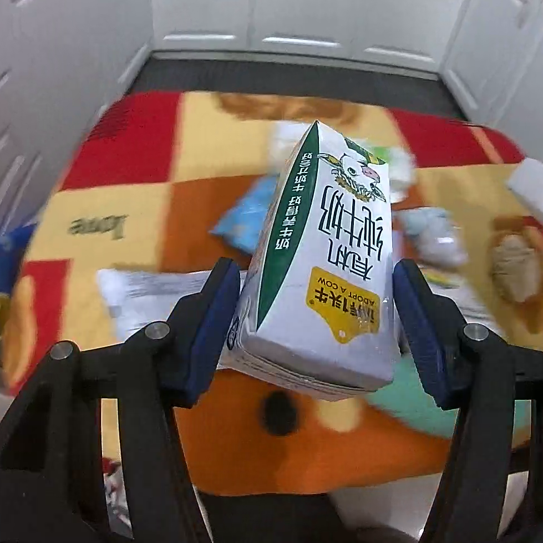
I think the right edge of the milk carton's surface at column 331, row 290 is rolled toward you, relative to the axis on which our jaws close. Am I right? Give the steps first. Normal (right, down, forward): (0.33, -0.39, -0.86)
Line between the fingertips: (0.99, 0.02, -0.11)
Result: No.
